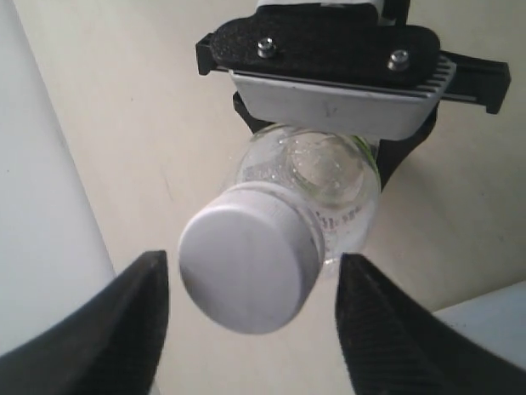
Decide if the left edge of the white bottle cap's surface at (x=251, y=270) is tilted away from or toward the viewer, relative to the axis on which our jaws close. away from the viewer
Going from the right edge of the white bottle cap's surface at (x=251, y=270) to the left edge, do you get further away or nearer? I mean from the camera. further away
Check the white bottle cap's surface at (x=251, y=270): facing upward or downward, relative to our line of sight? downward
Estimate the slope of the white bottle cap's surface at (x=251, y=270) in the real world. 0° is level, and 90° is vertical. 13°
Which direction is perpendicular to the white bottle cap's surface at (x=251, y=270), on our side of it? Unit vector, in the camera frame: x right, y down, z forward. x=-0.40, y=0.22, z=-0.89
